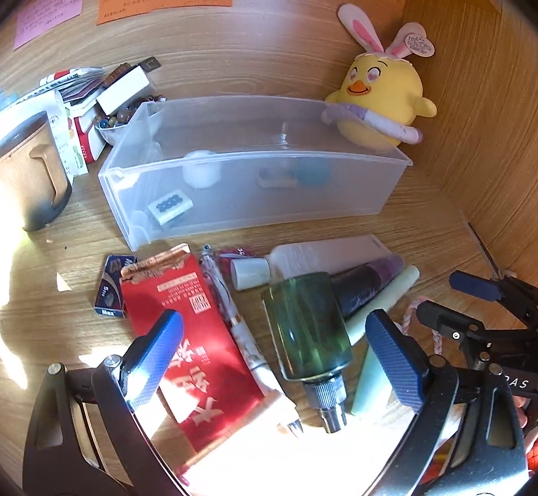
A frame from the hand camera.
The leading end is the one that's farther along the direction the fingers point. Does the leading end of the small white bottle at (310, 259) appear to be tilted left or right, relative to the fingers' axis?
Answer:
Right.
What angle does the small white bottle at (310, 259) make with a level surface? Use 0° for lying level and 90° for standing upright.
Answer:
6 deg.
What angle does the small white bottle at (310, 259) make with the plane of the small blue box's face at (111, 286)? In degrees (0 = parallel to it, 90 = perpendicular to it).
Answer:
6 deg.
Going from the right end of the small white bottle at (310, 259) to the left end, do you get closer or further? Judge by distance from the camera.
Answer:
Closer.
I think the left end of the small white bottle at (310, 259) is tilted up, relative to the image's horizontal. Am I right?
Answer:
No.
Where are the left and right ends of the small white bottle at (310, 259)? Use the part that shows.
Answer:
(231, 273) and (388, 243)
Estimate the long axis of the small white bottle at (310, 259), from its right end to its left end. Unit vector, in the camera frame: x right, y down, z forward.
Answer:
[-0.92, 0.14, -0.37]
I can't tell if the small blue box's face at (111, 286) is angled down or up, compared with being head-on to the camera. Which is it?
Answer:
Up.
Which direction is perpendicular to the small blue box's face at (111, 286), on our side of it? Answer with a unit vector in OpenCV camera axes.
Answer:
[0.11, -0.62, -0.78]
